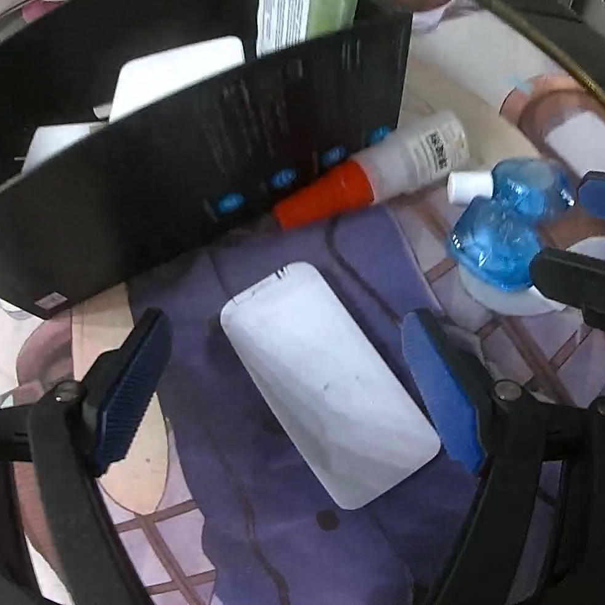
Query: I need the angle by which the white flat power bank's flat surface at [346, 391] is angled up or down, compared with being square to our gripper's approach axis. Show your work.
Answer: Normal (right, down, forward): x=-0.16, y=-0.21, z=-0.96
Fingers: x=-0.05, y=-0.48, z=0.88
Result: Up by 41°
